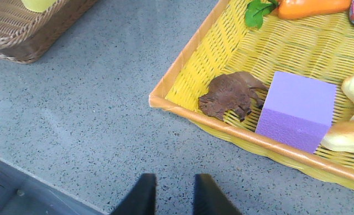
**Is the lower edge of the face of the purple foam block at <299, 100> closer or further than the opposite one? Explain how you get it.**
Normal (right, down, forward): (-0.03, -0.67, -0.74)
Result: closer

